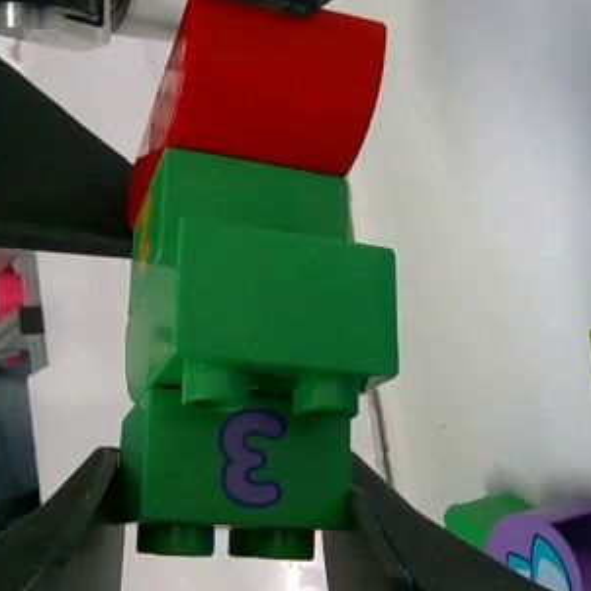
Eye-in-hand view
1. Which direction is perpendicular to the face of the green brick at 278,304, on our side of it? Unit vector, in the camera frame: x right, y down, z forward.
[0.23, -0.26, -0.94]
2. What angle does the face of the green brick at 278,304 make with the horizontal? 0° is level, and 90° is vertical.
70°.
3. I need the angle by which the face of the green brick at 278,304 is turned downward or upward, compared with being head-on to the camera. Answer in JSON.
{"direction": "up", "degrees": 15}
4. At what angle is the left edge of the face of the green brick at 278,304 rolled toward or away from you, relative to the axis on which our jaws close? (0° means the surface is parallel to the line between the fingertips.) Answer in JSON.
{"direction": "toward", "degrees": 9}
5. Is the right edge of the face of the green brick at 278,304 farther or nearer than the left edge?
Farther.
